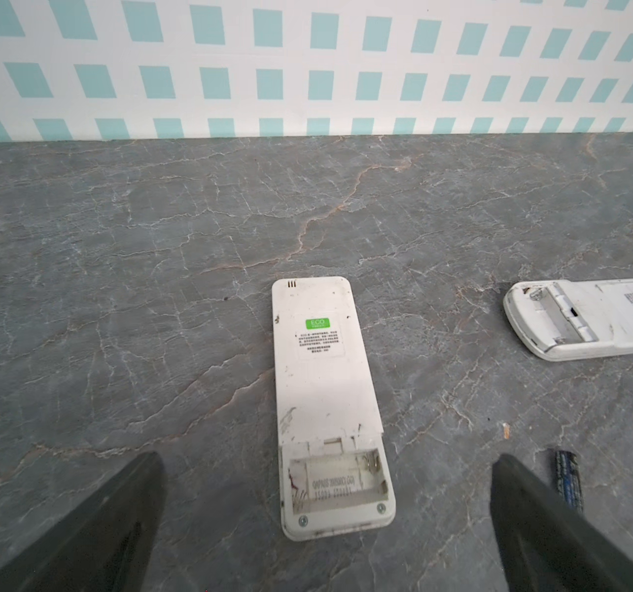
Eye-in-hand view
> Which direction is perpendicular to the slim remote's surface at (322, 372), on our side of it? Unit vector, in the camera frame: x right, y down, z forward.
(0.10, -0.61, -0.78)
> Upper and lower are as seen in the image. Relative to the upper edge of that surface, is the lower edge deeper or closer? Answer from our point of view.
closer
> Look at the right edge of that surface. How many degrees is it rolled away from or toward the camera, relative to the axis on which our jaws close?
6° away
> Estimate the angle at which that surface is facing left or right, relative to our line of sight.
7° right
